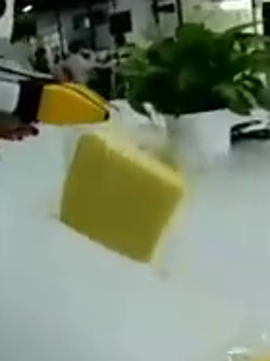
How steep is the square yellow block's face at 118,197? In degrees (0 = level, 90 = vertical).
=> 74 degrees
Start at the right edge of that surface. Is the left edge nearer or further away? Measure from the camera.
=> further away
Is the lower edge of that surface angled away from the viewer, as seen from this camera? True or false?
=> true
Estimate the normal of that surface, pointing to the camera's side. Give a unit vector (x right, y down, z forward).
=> x=-0.36, y=0.11, z=-0.93
